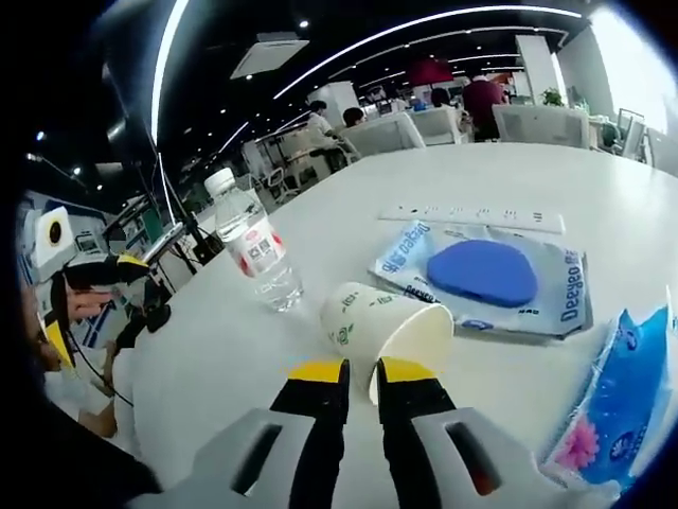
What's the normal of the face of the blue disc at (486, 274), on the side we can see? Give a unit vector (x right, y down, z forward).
(-0.38, -0.75, -0.54)

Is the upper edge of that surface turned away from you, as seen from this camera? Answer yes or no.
Yes.

